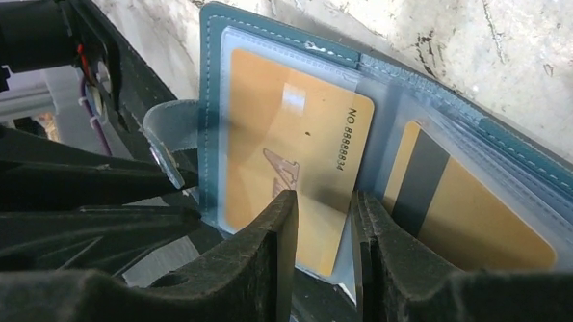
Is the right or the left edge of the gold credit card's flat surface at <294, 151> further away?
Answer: the left edge
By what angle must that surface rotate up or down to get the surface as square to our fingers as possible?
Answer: turn it down by 25 degrees
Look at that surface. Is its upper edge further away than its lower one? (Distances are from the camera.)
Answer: no
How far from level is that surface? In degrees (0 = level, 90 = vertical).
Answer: 19 degrees
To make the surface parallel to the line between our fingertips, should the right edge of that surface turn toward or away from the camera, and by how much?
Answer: turn it away from the camera by 28 degrees
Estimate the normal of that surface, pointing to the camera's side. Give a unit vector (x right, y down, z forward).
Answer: x=-0.57, y=0.40, z=-0.72
